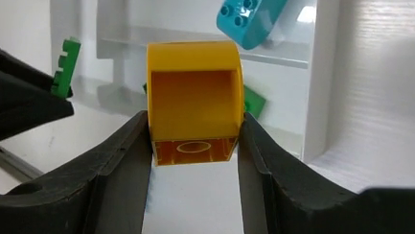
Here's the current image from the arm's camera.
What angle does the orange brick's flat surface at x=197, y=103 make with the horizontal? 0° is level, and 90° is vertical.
50°.

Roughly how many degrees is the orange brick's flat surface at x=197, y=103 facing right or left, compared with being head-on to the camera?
Right by 7°.

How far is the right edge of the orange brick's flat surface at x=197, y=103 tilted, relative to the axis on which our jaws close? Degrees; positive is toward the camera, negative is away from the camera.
-9

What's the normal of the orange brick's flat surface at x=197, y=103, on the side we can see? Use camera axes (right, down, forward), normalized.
x=0.14, y=0.02, z=-0.99

